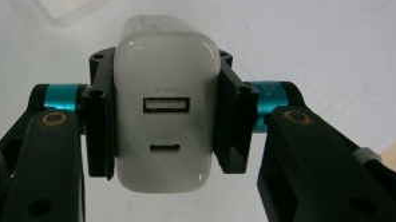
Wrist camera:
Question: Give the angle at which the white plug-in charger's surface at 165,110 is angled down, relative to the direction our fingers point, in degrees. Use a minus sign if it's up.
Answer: -5

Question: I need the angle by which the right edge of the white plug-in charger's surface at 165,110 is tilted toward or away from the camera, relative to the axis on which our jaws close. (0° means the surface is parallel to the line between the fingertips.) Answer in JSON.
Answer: {"direction": "none", "degrees": 0}

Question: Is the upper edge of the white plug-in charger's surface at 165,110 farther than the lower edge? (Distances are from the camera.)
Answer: nope

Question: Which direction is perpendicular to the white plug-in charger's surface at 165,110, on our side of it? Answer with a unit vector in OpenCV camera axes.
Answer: (0.22, 0.33, -0.92)

